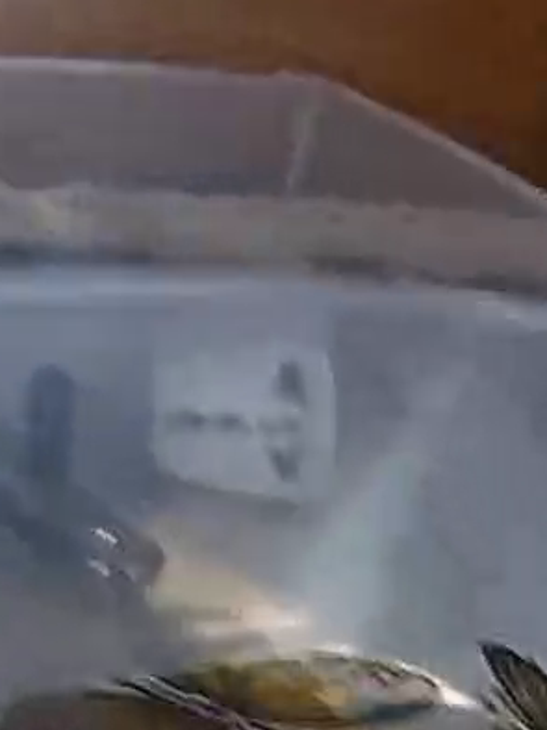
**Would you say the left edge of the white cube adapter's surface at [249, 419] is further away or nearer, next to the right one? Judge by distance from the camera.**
nearer

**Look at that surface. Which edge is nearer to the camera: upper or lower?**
the upper edge

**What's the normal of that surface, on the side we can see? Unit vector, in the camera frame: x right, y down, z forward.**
[0.43, 0.56, -0.71]

